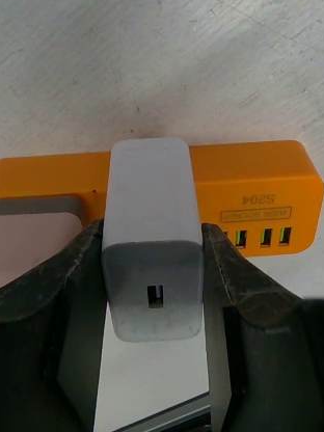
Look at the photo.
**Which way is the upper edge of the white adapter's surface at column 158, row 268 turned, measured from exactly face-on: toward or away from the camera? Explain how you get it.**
Normal (right, down, forward): x=0.02, y=0.59, z=-0.81
Result: toward

